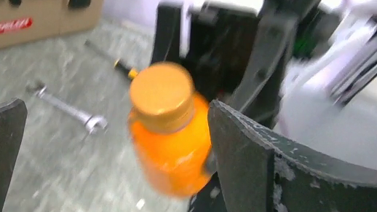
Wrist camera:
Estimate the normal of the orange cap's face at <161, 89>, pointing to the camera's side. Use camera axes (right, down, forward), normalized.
x=-0.05, y=-0.53, z=-0.85
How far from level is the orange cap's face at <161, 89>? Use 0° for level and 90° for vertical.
24°.
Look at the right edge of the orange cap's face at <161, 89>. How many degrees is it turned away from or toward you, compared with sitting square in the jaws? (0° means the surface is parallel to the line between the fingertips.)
12° toward.
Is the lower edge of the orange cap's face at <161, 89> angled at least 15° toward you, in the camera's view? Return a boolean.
True
